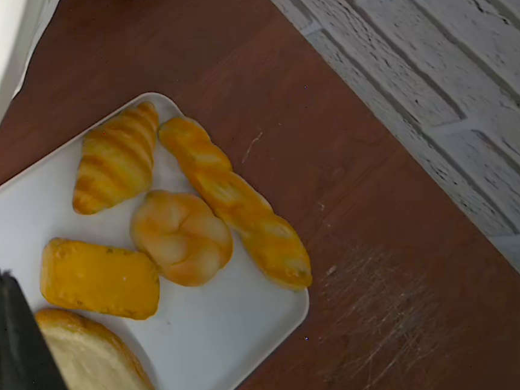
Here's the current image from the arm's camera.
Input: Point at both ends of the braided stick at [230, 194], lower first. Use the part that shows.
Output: [310, 286] and [167, 121]
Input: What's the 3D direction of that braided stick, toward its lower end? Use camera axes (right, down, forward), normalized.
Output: x=0.58, y=0.76, z=0.29
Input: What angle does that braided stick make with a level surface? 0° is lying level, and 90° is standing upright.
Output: 2 deg
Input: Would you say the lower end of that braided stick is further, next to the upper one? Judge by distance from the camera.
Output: yes
